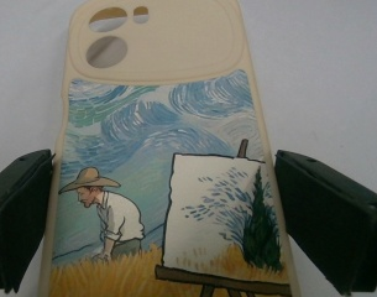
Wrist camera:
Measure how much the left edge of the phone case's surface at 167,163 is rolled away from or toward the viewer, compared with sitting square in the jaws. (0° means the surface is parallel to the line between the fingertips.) 4 degrees away
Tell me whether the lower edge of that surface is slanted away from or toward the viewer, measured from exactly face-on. Toward
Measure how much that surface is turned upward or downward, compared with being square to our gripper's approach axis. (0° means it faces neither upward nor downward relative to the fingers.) 42 degrees up
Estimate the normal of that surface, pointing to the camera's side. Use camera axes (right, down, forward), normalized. x=0.12, y=-0.40, z=-0.91
